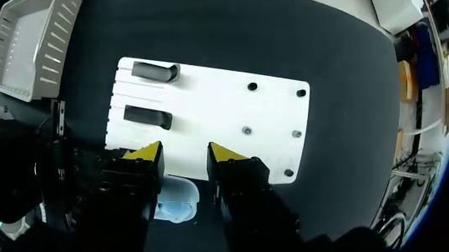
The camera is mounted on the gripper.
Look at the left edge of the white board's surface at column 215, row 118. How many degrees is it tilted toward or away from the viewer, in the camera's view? 4 degrees toward
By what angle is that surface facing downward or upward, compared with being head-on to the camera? 2 degrees down
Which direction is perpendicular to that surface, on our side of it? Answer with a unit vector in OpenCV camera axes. [0.12, 0.08, -0.99]
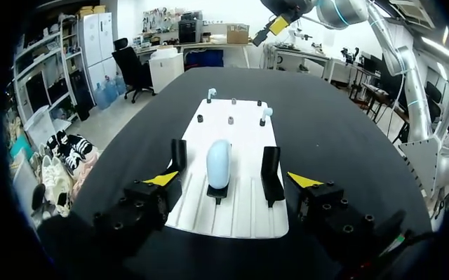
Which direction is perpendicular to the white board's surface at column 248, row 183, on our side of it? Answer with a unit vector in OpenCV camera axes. [-0.02, -0.75, -0.67]
